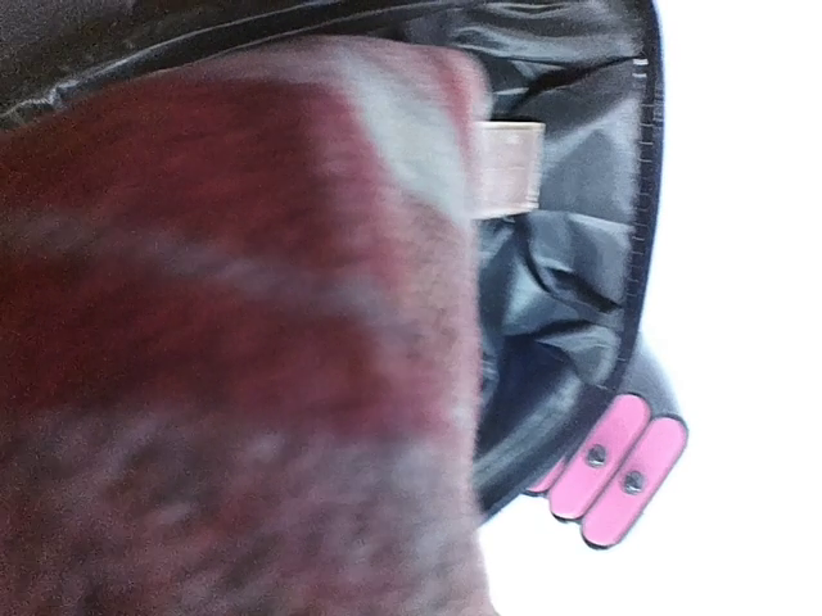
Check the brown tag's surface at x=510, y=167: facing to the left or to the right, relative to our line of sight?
Right.
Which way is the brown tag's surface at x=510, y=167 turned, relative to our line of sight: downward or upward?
Down.
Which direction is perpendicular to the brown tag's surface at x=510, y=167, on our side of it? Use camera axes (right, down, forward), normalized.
[0.45, 0.46, -0.76]
